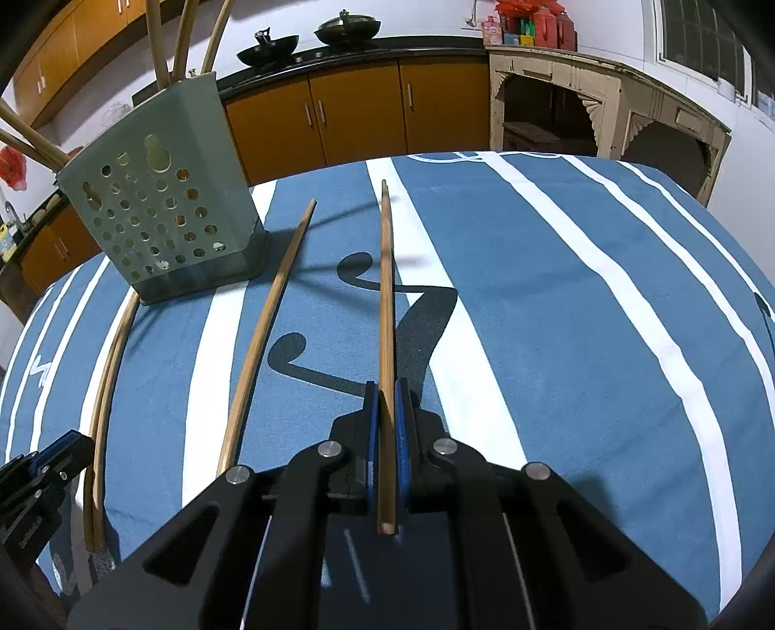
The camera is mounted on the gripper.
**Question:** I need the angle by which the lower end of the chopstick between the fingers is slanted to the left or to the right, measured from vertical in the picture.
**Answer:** 0°

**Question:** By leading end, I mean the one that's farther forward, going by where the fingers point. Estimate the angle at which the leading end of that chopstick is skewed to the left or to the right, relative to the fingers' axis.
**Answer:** 0°

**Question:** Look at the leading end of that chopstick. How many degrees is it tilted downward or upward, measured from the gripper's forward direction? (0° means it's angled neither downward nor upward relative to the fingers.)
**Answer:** up by 33°

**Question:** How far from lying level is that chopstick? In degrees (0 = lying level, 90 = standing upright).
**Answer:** 2°

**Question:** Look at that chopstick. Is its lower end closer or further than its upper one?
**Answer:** closer

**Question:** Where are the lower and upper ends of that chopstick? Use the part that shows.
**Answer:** [388, 534] and [386, 180]

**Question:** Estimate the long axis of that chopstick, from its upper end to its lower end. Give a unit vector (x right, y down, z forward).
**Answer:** x=0.00, y=0.74, z=-0.67

